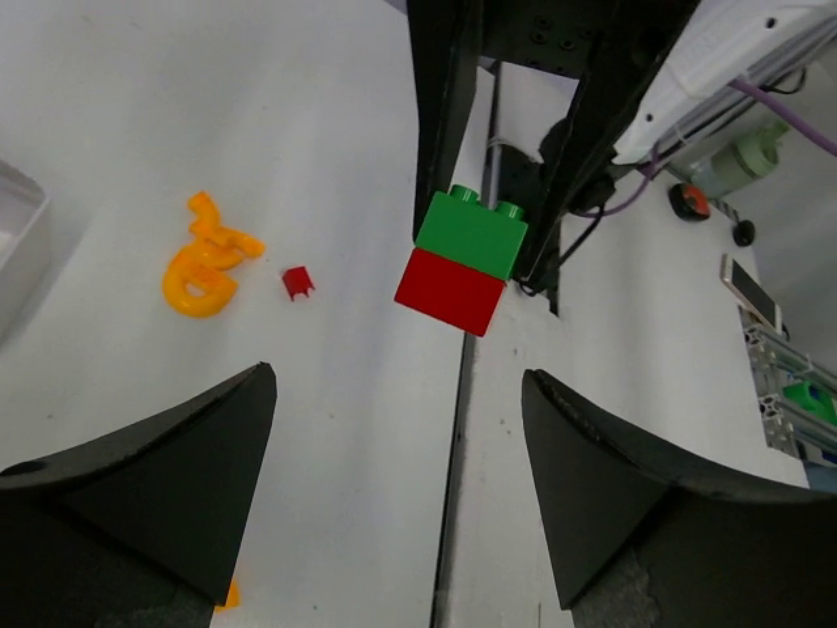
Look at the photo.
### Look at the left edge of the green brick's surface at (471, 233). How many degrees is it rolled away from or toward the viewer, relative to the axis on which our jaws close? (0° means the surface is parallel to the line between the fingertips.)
9 degrees away

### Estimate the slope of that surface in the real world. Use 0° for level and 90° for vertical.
47 degrees

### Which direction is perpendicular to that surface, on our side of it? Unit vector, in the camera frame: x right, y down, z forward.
x=-0.16, y=-0.02, z=-0.99

